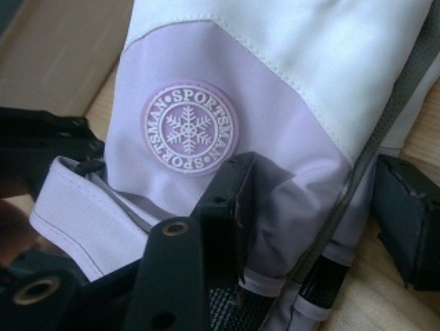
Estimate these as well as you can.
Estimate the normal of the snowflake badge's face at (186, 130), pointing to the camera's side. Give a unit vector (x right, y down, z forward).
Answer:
x=-0.17, y=0.22, z=-0.96
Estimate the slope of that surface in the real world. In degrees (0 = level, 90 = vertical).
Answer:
45°
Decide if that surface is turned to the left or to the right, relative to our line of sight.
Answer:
left
